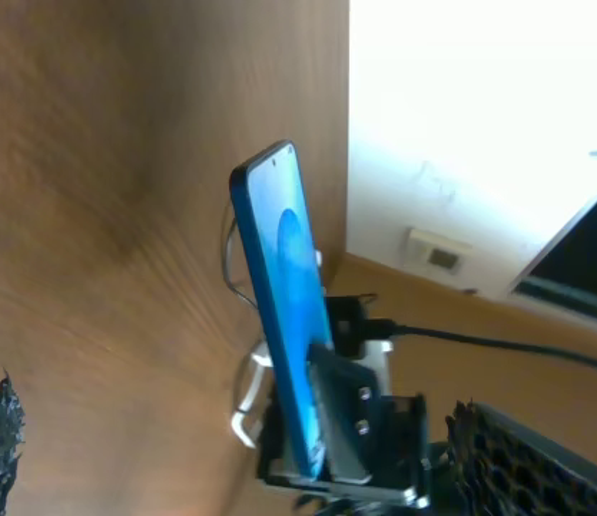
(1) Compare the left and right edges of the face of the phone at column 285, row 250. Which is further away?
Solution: Right.
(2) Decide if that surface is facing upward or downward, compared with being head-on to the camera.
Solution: Up.
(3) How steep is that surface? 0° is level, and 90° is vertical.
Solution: 24 degrees.
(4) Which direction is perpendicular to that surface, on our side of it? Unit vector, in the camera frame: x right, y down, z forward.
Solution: [0.94, -0.07, -0.33]
